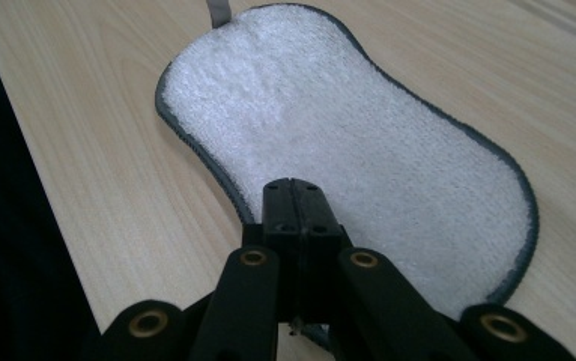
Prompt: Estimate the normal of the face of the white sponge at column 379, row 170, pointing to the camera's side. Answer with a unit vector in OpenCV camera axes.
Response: [-0.09, -0.34, -0.94]

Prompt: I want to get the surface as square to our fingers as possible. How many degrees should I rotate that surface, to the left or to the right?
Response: Turn it to the right by 14 degrees.

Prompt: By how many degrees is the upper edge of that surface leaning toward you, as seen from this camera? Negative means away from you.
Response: -22

